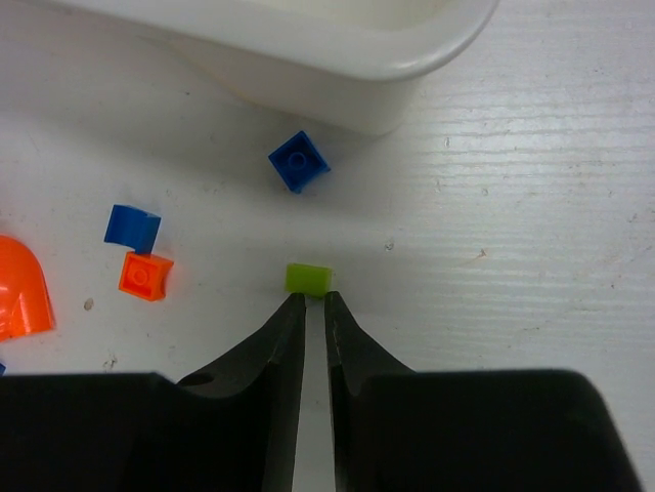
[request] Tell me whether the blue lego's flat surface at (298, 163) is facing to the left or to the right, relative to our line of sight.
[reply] to the left
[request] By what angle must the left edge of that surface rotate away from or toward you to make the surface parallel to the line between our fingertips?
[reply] turn it 7° toward me
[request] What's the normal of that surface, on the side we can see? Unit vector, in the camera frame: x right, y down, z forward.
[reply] x=-0.14, y=0.06, z=-0.99
